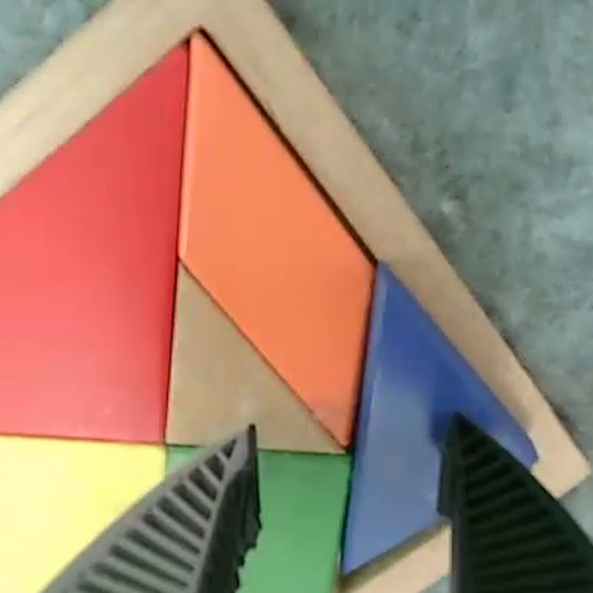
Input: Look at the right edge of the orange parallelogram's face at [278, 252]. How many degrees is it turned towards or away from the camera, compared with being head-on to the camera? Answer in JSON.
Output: {"direction": "away", "degrees": 1}
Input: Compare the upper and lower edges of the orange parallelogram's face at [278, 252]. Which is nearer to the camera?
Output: Upper
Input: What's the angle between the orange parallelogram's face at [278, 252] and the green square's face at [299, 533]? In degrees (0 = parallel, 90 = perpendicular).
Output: 3°
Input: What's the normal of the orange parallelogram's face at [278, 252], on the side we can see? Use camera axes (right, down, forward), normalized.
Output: [0.04, 0.29, -0.96]
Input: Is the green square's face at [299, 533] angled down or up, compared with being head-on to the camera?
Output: Down
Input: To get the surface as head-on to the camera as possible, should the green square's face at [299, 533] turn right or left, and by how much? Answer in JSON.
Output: {"turn": "right", "degrees": 1}
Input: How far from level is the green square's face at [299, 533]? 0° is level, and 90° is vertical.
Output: 1°
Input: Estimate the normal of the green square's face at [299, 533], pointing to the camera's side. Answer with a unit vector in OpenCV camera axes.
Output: [-0.02, 0.28, -0.96]
